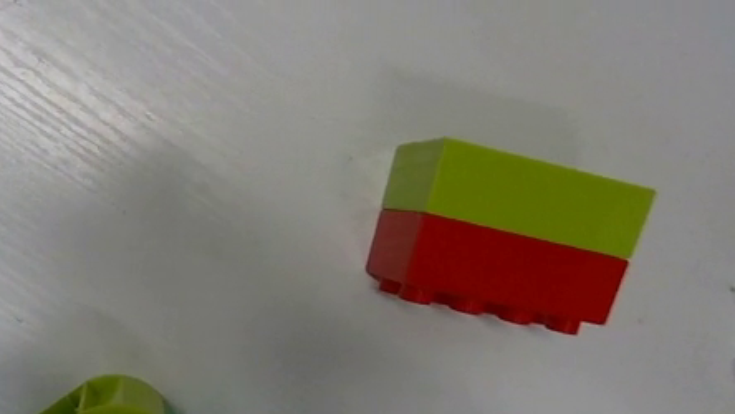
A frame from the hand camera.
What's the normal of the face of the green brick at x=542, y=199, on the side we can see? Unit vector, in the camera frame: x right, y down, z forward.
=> (0.34, 0.02, -0.94)
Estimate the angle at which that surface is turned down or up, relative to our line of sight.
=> 3 degrees down.
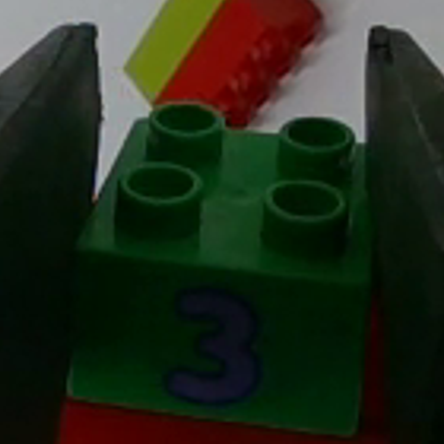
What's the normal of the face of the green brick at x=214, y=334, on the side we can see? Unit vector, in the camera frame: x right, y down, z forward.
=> (-0.10, 0.54, -0.83)
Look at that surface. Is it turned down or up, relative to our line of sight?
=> Down.
